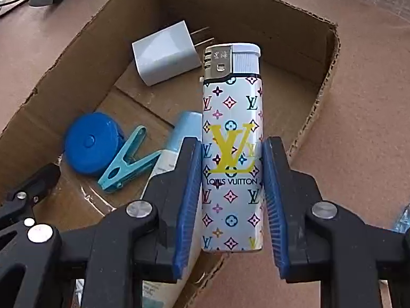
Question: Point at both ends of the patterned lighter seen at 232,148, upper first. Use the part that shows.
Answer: 232,43 and 232,252

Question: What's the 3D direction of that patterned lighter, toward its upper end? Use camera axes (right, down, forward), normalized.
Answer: [0.02, -1.00, 0.00]

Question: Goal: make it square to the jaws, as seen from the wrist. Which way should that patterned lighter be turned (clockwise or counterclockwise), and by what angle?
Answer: 0 degrees

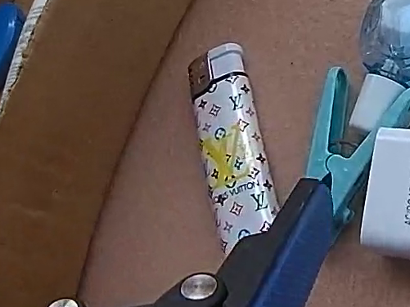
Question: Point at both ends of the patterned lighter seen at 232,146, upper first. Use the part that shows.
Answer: 213,45 and 257,245

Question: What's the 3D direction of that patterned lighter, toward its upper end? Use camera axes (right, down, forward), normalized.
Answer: [-0.16, -0.89, 0.42]

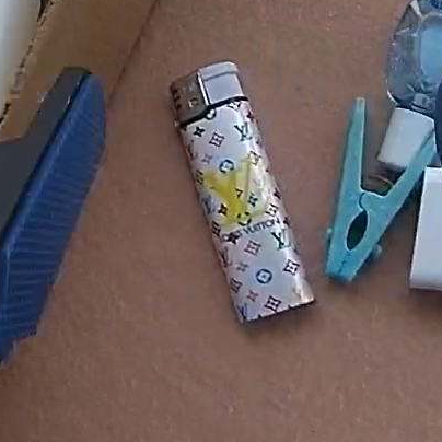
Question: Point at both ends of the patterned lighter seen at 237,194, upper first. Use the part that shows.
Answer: 200,68 and 277,317

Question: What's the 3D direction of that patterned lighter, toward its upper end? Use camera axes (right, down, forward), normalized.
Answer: [-0.27, -0.95, 0.19]

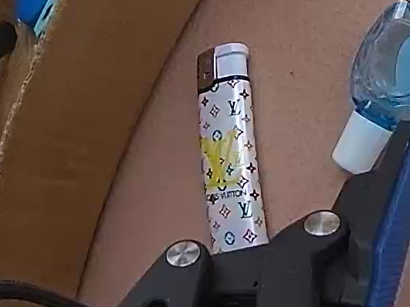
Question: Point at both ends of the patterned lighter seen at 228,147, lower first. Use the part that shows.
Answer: 239,251 and 225,43

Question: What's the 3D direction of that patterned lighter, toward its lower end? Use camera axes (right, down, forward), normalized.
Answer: [0.02, 0.98, -0.19]

